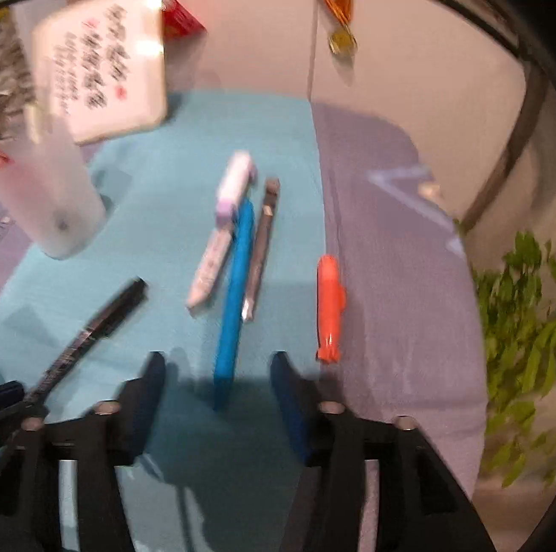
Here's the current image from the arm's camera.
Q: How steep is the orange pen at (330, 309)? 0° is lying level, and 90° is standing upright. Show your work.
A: Ends: upper (329, 254); lower (327, 364)
Axis, lower to upper (right, down, forward): (0.08, -0.86, 0.51)
Up: (0.14, -0.53, -0.84)
Result: 2 degrees
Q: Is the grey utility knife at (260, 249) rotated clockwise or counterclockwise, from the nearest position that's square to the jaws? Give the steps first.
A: Ends: upper (273, 178); lower (245, 320)
Axis, lower to upper (right, down, forward): (0.13, -0.84, 0.52)
Fingers: (-0.22, -0.20, 0.95)
Result: clockwise
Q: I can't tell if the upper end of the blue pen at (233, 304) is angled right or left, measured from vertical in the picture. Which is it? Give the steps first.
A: Ends: upper (248, 198); lower (217, 411)
Result: right
